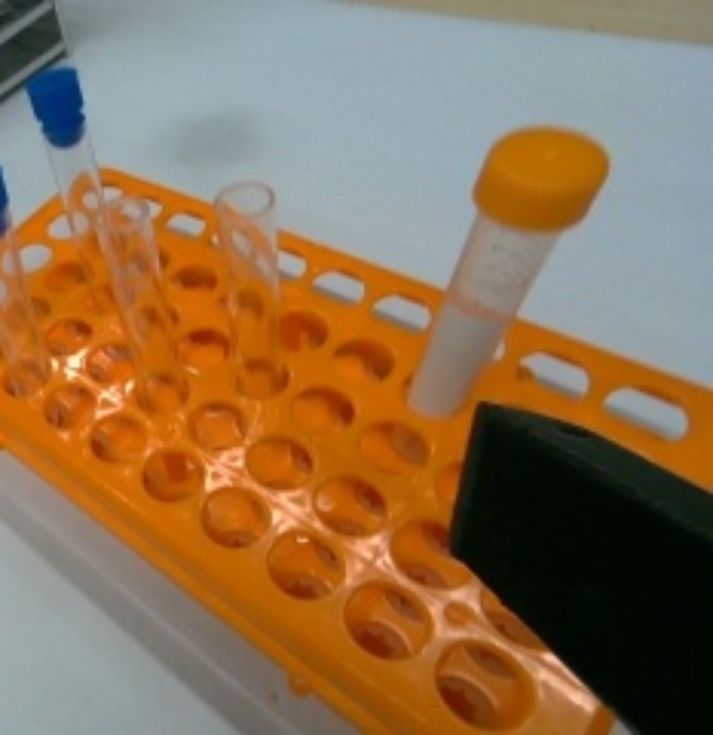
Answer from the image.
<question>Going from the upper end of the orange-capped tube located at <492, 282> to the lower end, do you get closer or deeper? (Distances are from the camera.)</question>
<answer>deeper</answer>
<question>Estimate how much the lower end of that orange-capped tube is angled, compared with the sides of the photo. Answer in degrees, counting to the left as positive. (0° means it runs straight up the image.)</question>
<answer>26</answer>
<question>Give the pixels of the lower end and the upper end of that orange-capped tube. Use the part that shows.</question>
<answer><426, 415> and <568, 130></answer>
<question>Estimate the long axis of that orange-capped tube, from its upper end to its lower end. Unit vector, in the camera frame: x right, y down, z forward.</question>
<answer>(-0.16, 0.57, 0.81)</answer>
